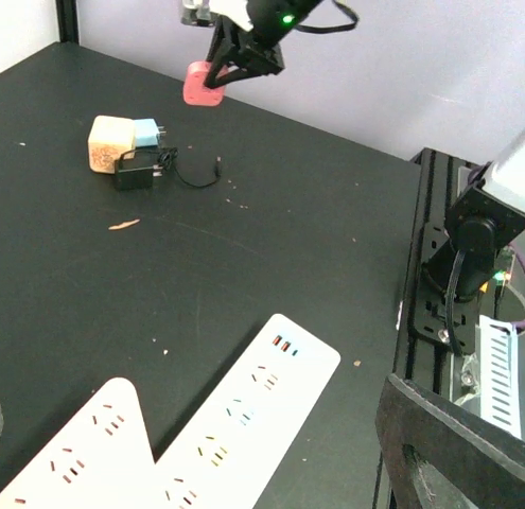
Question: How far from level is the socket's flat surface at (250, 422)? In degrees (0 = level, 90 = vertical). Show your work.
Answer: Normal (right, down, forward): (0.24, -0.64, -0.73)
Up: (0.25, -0.63, -0.73)
Result: 1°

